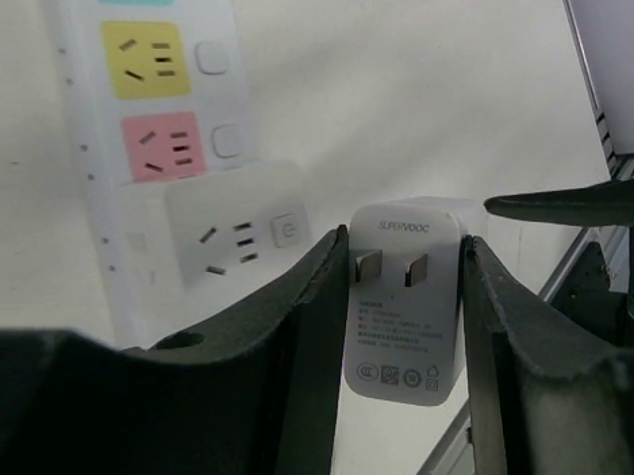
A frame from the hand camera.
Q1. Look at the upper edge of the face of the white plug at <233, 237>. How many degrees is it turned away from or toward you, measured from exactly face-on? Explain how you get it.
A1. Normal (right, down, forward): (0.58, 0.04, -0.81)
Result: 3° toward.

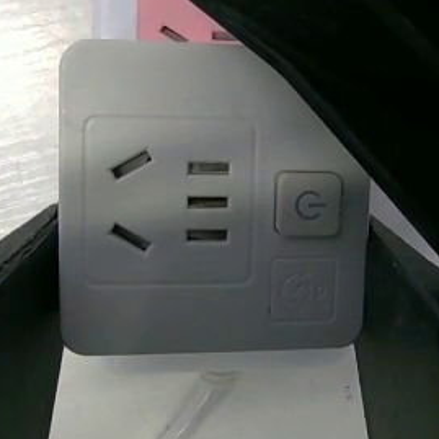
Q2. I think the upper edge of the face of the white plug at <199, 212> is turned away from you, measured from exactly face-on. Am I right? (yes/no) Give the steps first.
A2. Normal (right, down, forward): (0.11, 0.17, -0.98)
Result: No.

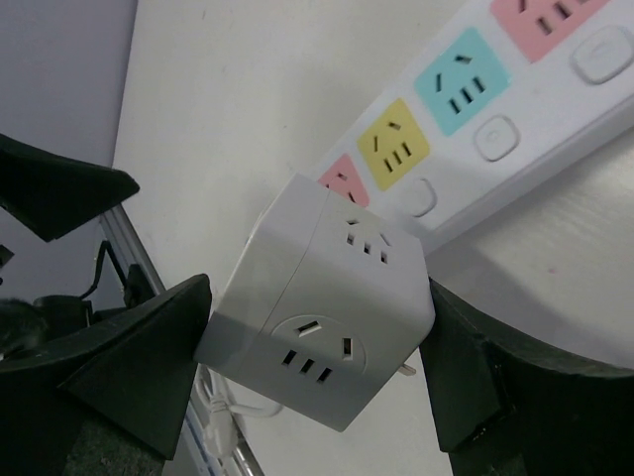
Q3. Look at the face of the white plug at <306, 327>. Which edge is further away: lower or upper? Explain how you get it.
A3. Normal (right, down, forward): (-0.10, 0.38, -0.92)
Result: Lower.

